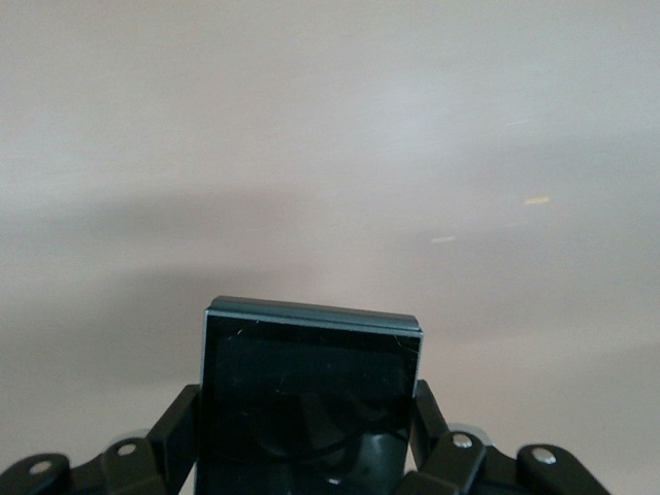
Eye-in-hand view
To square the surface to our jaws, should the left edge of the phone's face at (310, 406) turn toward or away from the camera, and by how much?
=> 0 deg
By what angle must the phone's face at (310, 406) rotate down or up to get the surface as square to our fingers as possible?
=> 0 deg
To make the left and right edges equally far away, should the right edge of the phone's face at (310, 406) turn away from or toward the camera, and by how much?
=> turn it 3 deg away from the camera
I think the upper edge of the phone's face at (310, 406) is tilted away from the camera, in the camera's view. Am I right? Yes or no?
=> no
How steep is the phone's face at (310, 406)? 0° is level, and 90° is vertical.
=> 8 deg
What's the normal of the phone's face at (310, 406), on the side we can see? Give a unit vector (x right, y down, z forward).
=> x=0.00, y=0.12, z=-0.99
